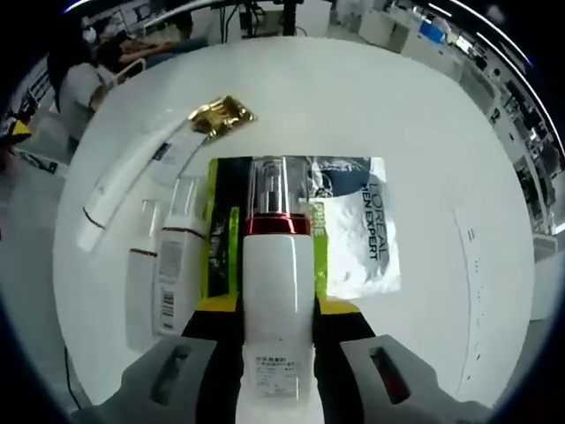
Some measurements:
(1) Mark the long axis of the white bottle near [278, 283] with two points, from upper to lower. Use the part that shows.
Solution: [278, 157] and [278, 406]
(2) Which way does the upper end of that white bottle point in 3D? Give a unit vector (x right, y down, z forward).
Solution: [-0.01, -0.92, 0.40]
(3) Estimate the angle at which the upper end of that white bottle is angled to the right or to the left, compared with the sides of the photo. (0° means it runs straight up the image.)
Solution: 0 degrees
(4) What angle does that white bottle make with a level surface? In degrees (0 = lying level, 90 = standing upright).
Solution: 4 degrees
